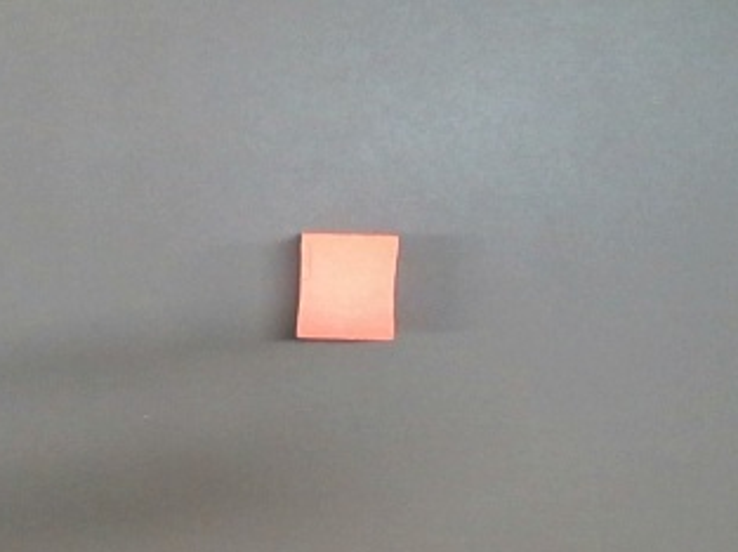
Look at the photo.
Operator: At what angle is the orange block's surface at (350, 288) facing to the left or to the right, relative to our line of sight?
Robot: 2° right.
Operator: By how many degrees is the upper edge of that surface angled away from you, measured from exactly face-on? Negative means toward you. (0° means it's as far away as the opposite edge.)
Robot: -2
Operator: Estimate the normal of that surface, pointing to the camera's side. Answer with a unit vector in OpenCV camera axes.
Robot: x=0.06, y=0.03, z=-1.00
